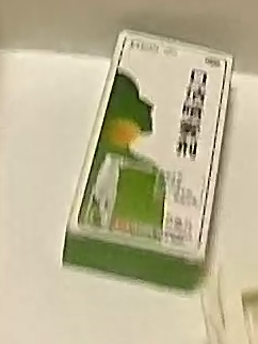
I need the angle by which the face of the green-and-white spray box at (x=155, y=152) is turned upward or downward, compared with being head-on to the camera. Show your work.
Normal (right, down, forward): x=0.14, y=-0.55, z=-0.83
Result: Upward by 35 degrees.
